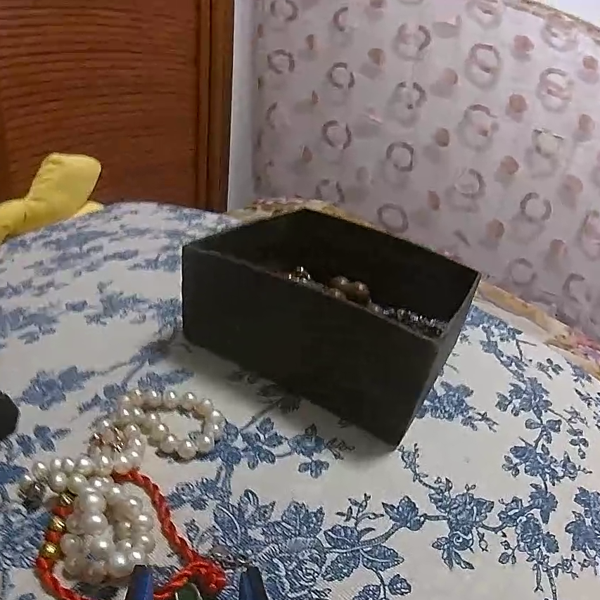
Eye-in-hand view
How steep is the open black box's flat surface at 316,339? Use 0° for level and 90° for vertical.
89°
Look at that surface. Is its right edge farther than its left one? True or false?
false
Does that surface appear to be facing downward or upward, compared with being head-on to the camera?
down
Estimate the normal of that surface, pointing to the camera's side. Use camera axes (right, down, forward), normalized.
(-0.49, 0.34, -0.80)
